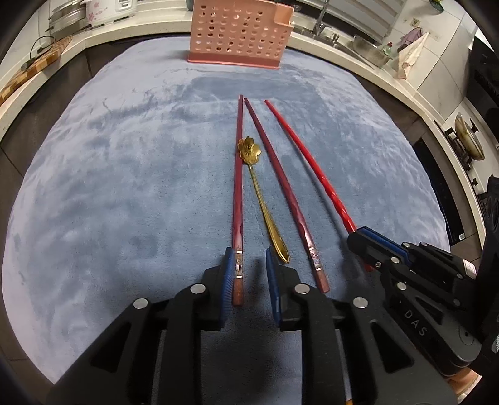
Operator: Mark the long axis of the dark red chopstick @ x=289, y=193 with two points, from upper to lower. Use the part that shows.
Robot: x=244, y=98 and x=326, y=292
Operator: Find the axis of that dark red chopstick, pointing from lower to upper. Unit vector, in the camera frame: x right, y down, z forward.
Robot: [-0.28, -0.87, 0.40]
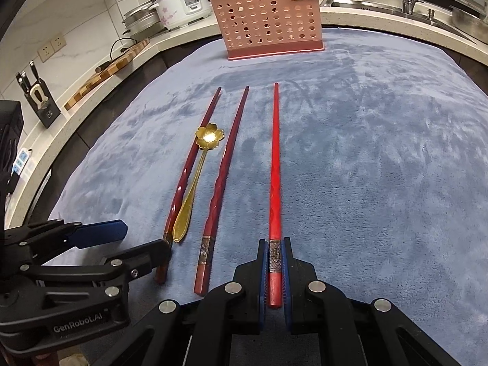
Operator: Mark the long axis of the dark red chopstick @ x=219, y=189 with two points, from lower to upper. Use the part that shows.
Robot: x=200, y=295 and x=247, y=86
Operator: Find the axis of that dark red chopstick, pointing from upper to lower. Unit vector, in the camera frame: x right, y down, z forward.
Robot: [-0.12, 0.79, -0.59]
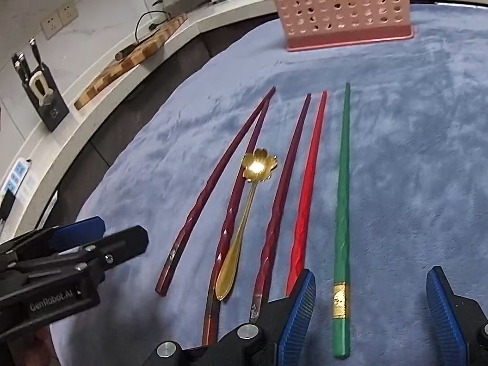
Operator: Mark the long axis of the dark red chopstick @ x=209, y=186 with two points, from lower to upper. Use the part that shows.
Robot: x=158, y=294 and x=275, y=87
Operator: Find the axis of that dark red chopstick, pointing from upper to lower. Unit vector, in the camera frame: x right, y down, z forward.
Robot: [-0.41, 0.76, -0.50]
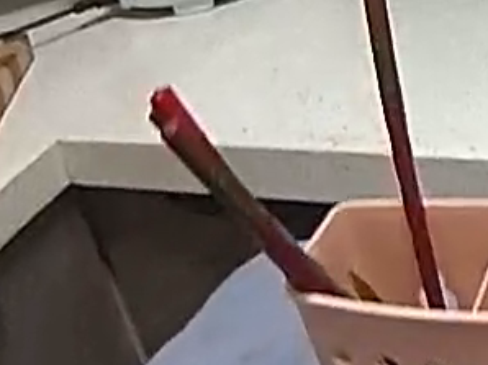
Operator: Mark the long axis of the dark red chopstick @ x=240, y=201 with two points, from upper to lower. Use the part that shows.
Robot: x=150, y=95 and x=333, y=304
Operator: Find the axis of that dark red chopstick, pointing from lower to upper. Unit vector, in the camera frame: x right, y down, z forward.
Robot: [-0.61, -0.68, -0.41]
